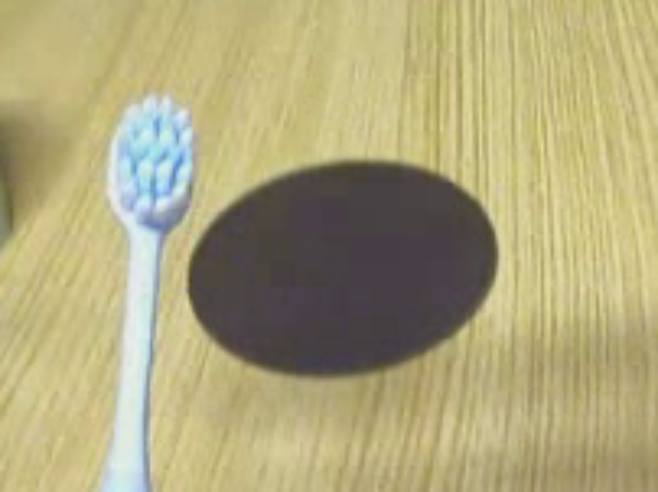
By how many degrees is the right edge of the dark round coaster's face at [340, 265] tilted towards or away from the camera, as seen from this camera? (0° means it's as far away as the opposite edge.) 9° towards
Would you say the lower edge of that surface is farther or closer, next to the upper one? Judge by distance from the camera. Closer
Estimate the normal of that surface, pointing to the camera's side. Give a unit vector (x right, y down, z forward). (-0.12, -0.69, -0.71)
